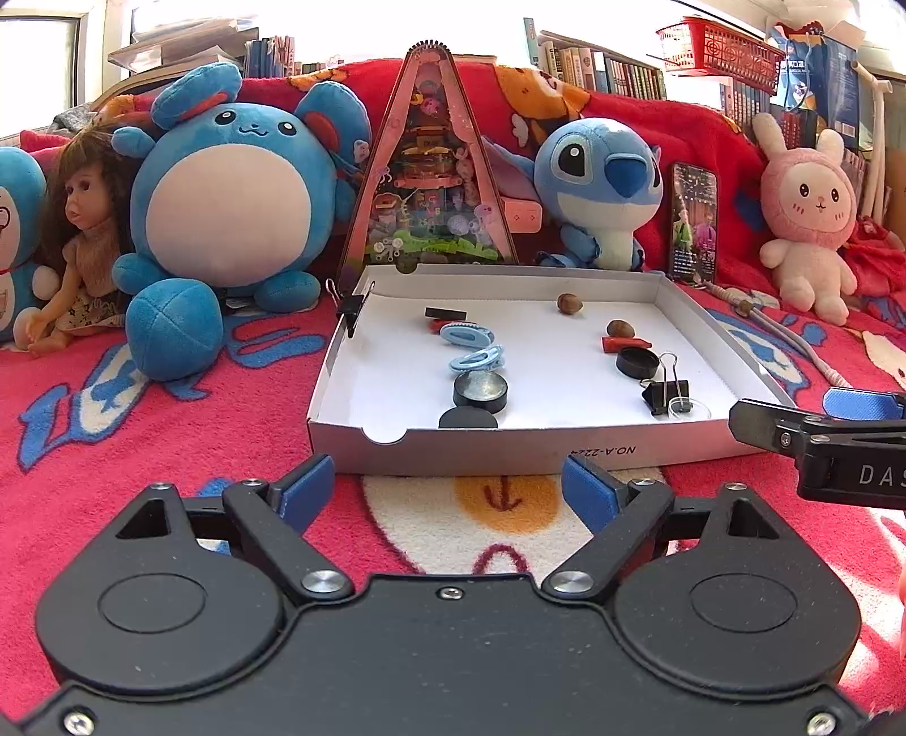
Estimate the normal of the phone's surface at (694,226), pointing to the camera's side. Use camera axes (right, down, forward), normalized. x=-0.01, y=0.22, z=-0.98
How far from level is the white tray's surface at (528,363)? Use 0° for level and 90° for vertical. 1 deg
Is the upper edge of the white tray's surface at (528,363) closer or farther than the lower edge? Farther
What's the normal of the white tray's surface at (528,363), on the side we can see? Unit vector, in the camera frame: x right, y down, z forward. x=0.04, y=-0.83, z=-0.56
